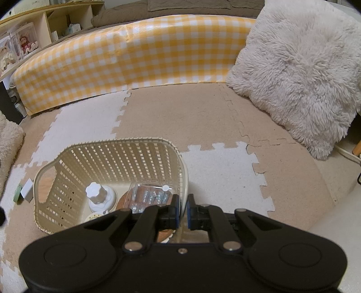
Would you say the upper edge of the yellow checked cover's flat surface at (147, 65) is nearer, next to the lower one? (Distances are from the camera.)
Yep.
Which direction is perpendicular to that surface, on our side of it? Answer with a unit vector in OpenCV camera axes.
x=0.06, y=0.83, z=-0.55
